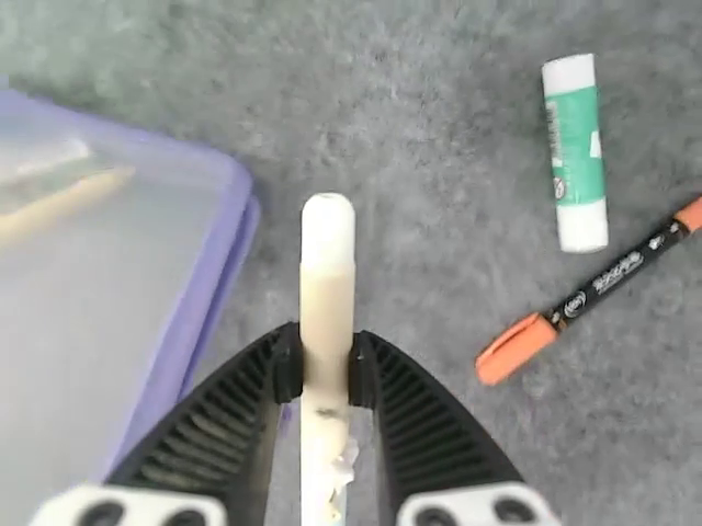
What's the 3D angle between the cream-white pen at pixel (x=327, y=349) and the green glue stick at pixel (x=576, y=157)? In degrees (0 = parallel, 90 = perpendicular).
17°
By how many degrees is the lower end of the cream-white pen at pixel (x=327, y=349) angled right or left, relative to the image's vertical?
2° left
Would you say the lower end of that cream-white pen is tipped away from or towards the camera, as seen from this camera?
away
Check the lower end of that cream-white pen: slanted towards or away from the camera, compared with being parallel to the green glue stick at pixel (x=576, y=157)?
away
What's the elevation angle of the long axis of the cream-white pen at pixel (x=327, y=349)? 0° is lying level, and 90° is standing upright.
7°
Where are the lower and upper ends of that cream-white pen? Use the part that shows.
(x=320, y=525) and (x=333, y=193)
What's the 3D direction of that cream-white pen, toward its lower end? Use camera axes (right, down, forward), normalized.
x=-0.05, y=0.93, z=0.35
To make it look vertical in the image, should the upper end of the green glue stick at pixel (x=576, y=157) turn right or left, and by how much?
turn it 6° right
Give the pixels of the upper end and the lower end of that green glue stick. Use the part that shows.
(x=565, y=56) and (x=587, y=252)
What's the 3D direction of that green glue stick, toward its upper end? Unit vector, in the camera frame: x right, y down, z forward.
x=-0.22, y=-0.95, z=-0.23
